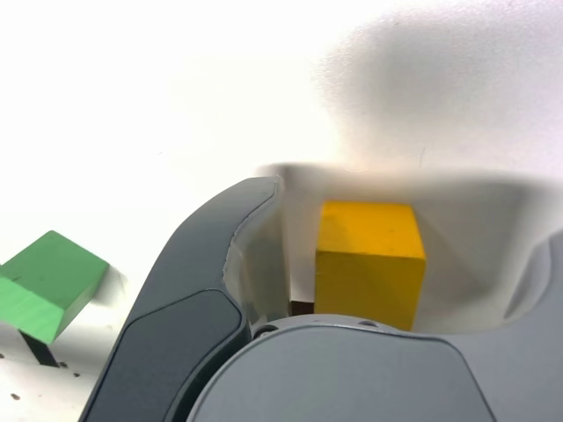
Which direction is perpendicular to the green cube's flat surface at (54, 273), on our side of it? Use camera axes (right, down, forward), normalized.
x=0.55, y=-0.67, z=-0.49

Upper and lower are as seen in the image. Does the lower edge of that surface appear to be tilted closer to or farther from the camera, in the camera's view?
closer

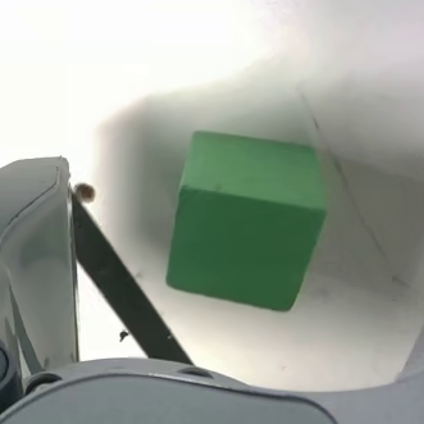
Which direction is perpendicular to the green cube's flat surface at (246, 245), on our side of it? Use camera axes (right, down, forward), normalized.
x=-0.08, y=0.52, z=-0.85

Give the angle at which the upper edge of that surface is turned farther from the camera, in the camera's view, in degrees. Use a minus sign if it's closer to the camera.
-35

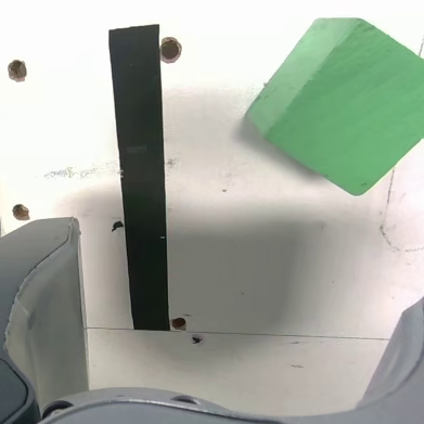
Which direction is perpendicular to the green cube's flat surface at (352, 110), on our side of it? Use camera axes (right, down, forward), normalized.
x=0.08, y=0.39, z=-0.92

